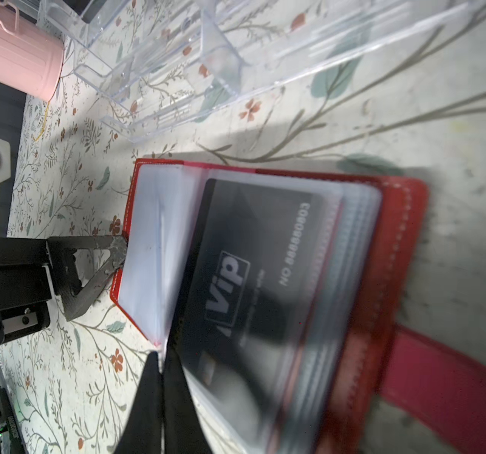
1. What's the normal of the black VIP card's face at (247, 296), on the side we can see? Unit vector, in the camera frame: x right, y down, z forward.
[-0.54, -0.14, -0.83]
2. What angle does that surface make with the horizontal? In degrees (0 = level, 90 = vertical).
2 degrees
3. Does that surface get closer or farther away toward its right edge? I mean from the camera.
closer
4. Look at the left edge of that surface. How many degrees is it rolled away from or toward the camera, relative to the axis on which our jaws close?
away by 49 degrees
